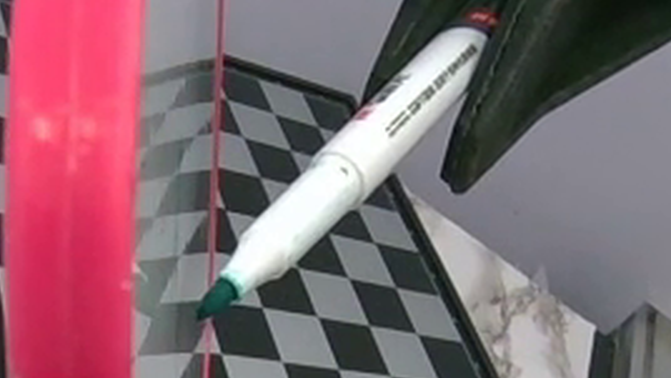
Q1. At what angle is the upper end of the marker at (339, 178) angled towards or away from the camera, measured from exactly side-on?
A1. 49° away from the camera

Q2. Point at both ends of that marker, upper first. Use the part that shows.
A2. (496, 16) and (202, 320)

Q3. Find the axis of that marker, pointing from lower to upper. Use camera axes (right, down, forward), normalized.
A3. (0.49, -0.49, 0.72)

